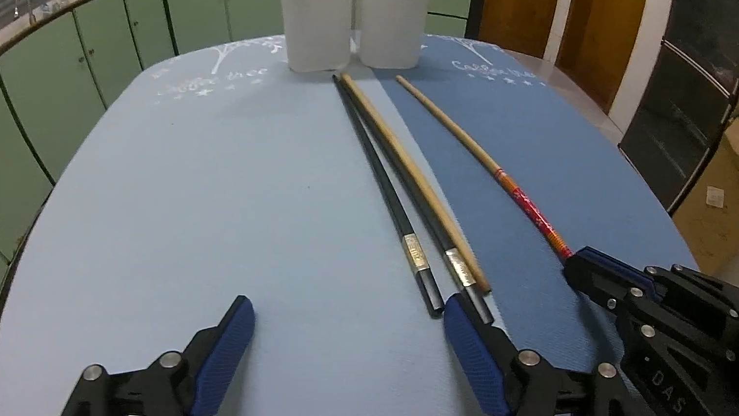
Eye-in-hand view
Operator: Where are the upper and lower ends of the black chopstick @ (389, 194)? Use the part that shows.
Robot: (333, 75) and (439, 316)
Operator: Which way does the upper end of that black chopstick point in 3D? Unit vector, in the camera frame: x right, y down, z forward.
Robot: x=-0.26, y=-0.72, z=0.64
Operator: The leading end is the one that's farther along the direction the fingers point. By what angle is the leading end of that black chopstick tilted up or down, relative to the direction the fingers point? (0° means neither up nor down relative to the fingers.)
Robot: up by 34°
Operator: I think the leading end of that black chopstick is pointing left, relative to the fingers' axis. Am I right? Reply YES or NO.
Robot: YES
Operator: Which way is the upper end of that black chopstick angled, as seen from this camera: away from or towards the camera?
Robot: away
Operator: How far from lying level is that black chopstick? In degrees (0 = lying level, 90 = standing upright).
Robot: 1°
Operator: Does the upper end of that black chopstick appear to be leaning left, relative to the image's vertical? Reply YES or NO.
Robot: YES
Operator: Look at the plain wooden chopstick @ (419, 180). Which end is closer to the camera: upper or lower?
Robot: lower
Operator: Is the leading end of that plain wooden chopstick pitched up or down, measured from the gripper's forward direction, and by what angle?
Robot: up by 35°
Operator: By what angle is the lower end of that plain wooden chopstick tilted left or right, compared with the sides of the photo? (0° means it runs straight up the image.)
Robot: right by 34°
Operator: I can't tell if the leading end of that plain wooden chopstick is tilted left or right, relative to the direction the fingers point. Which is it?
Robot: left
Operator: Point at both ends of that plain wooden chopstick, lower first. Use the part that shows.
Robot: (488, 292) and (341, 74)
